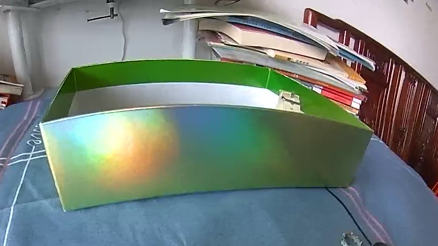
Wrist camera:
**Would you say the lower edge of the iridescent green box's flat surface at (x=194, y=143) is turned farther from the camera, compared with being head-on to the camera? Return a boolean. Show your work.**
Normal (right, down, forward): [0.36, 0.41, -0.84]
Result: True

